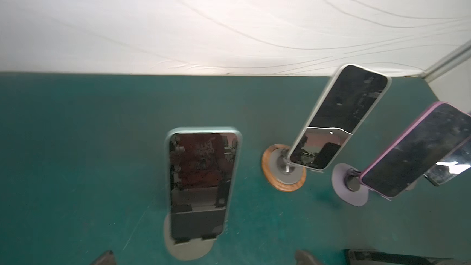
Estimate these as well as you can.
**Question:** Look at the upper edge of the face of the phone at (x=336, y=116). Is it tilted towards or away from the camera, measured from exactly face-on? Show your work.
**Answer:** Normal (right, down, forward): [0.04, 0.44, -0.90]
Result: towards the camera

